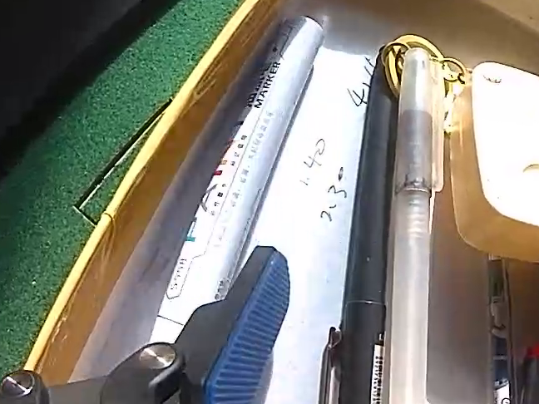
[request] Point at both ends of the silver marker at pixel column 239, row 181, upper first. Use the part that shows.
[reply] column 315, row 20 and column 174, row 346
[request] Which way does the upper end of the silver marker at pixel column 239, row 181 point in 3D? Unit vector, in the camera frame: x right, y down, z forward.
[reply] x=0.35, y=-0.86, z=0.37
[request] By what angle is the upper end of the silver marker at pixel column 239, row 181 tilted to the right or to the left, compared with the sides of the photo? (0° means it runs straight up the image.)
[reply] Right by 24 deg
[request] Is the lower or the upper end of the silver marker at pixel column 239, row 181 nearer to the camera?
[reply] Lower
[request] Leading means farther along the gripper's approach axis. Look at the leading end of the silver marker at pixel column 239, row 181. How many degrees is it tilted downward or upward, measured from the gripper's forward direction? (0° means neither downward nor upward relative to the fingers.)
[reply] Up by 38 deg
